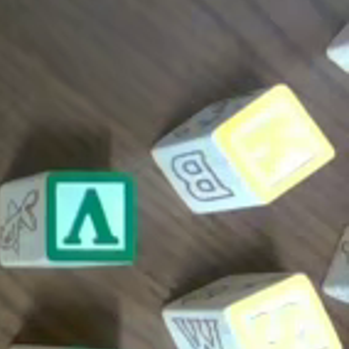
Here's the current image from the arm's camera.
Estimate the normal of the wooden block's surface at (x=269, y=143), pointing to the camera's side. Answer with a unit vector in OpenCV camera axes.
x=0.58, y=-0.11, z=-0.81
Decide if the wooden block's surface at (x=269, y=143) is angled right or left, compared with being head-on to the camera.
right
